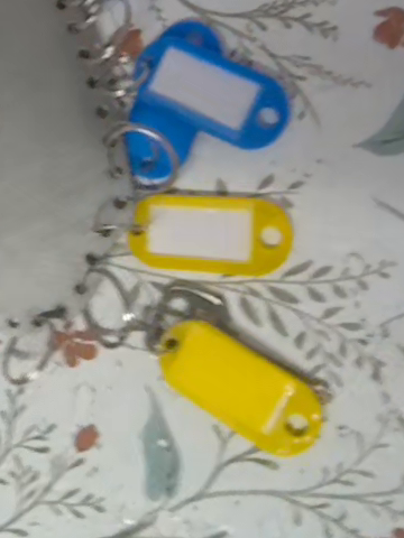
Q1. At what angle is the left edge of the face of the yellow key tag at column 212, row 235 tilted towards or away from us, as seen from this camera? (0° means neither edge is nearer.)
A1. away by 6°

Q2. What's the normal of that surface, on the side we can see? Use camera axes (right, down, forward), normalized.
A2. (-0.12, 0.03, -0.99)

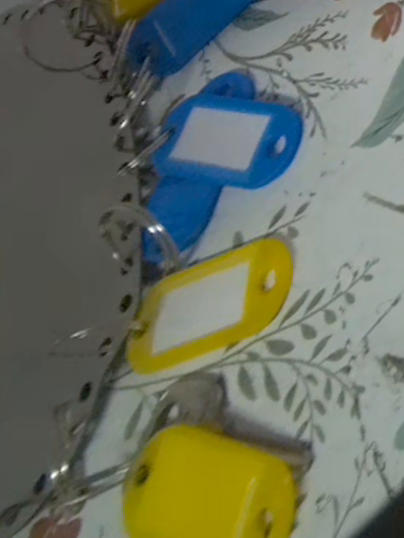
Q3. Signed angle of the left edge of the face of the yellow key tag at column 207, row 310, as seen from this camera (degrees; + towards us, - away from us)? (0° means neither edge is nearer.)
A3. -55

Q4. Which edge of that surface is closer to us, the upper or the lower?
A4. lower

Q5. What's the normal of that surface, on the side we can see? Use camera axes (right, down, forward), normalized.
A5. (-0.81, -0.14, -0.57)

